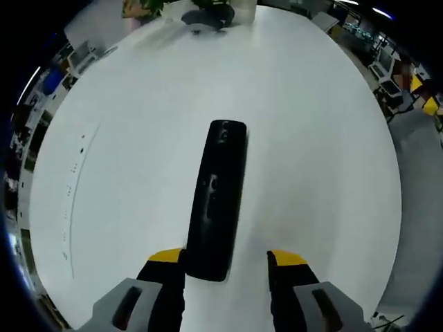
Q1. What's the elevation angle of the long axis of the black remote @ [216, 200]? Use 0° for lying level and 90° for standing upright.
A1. 1 degree.

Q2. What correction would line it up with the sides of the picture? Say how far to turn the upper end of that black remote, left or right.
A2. Turn it left by 7 degrees.

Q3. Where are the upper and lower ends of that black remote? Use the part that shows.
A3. [227, 120] and [207, 280]

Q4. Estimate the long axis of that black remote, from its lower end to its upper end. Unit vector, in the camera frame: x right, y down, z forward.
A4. [0.12, -0.94, 0.33]

